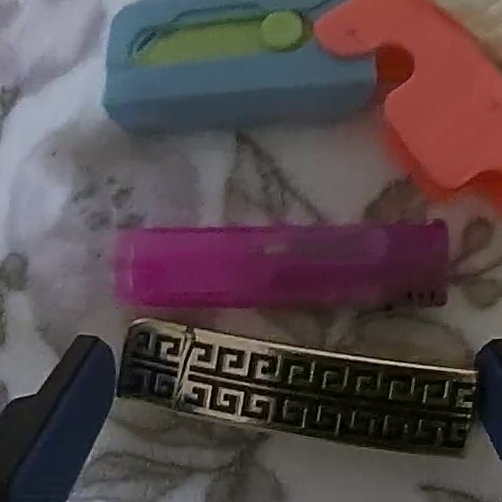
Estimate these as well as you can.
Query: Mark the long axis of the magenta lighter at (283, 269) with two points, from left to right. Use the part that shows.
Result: (113, 270) and (454, 263)
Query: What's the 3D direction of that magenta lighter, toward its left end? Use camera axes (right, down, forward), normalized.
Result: (-0.98, 0.02, 0.21)
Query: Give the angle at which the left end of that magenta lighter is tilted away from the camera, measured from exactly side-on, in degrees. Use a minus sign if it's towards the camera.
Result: 10
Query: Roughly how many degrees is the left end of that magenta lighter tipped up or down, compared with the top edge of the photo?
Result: Down by 1 degree.
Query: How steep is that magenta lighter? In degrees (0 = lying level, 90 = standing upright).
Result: 0 degrees.
